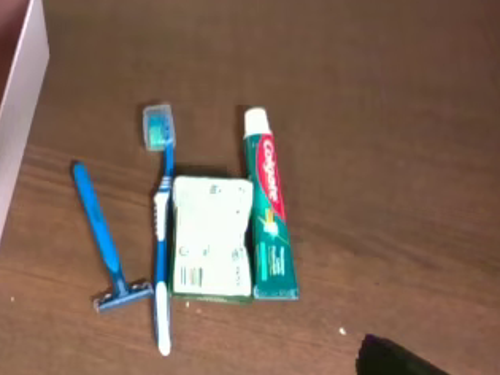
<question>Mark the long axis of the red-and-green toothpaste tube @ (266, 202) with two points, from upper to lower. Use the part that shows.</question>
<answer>(256, 108) and (277, 300)</answer>
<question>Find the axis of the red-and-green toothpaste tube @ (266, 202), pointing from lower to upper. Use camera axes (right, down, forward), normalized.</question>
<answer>(-0.09, -0.96, 0.26)</answer>
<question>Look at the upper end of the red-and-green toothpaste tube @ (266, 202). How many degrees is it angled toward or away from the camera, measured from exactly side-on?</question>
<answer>14° away</answer>
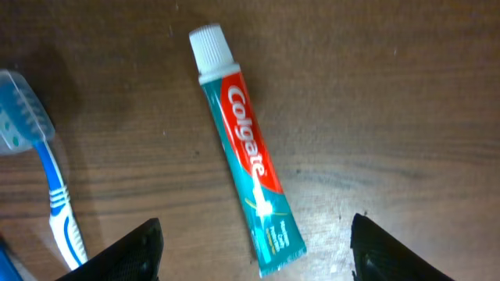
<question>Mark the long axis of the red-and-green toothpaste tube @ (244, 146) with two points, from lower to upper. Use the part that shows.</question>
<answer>(287, 267) and (203, 27)</answer>
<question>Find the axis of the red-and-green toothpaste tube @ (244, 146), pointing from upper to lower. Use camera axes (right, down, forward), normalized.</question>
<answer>(0.31, 0.91, 0.29)</answer>
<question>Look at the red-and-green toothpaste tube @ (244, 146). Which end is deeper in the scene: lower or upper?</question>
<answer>lower</answer>
